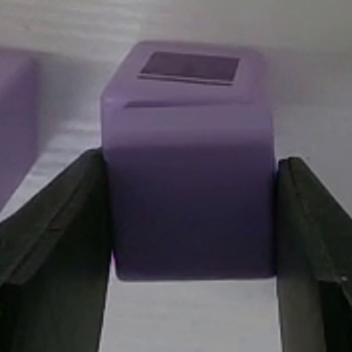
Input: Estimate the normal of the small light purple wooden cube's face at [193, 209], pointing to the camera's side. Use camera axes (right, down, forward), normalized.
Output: [-0.11, 0.39, -0.91]
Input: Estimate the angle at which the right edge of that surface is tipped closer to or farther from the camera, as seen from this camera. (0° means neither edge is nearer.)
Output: 6° closer
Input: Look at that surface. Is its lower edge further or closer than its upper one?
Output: Further
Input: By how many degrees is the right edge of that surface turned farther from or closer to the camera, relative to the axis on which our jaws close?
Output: 2° closer
